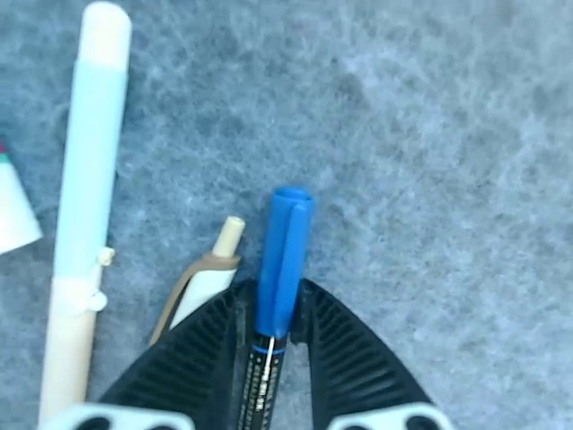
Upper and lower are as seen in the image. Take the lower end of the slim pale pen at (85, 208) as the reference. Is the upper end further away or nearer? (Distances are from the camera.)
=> nearer
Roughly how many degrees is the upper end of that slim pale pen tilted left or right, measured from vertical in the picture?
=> 7 deg right
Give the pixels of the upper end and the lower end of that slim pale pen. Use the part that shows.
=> (112, 3) and (59, 421)
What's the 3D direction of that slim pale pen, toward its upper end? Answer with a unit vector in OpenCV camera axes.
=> x=0.22, y=-0.96, z=-0.19
